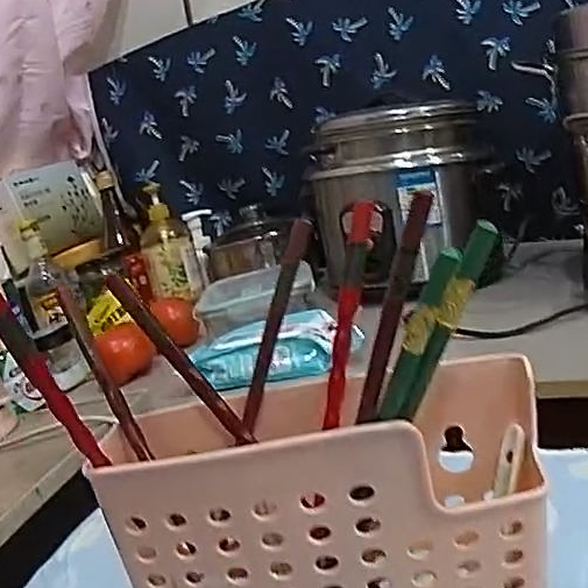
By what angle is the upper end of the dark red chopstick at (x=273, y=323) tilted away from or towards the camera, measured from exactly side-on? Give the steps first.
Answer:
Ends: upper (x=305, y=217); lower (x=246, y=430)
Axis, lower to upper (right, down, forward): [0.25, -0.97, -0.03]
Result: Towards the camera by 4°.
